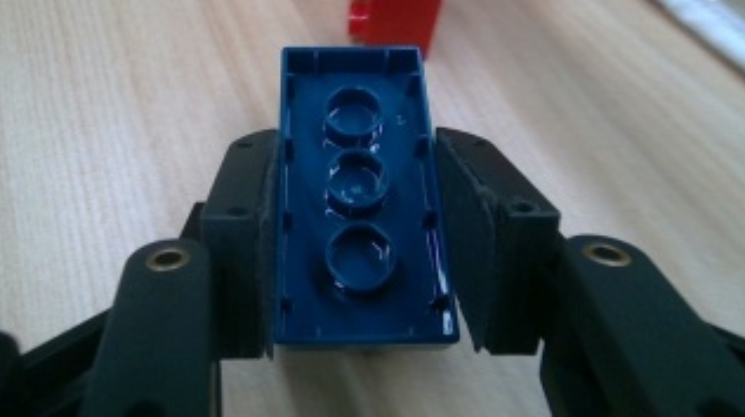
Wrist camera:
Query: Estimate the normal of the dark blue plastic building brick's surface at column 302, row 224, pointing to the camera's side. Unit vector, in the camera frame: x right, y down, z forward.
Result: [0.08, -0.37, -0.93]
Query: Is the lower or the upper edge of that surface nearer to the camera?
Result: lower
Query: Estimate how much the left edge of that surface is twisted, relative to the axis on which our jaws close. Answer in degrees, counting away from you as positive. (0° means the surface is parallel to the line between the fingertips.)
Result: 2
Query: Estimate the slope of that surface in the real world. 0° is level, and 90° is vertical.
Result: 3 degrees
